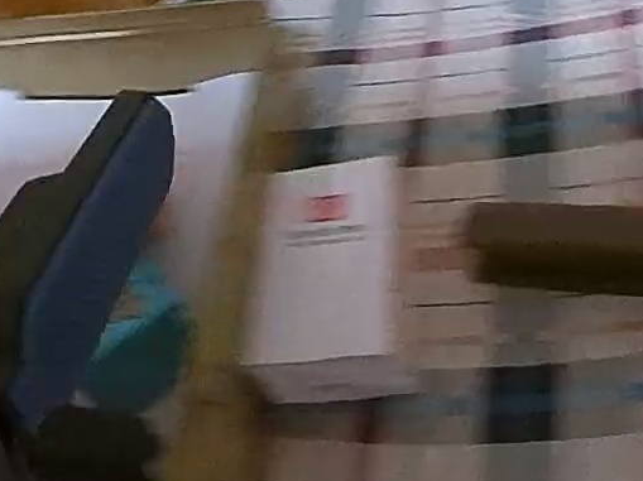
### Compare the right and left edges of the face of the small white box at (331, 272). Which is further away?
left

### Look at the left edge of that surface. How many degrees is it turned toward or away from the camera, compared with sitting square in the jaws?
14 deg away

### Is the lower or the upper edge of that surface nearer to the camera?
lower

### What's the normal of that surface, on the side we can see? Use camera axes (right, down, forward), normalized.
(-0.31, -0.59, -0.74)

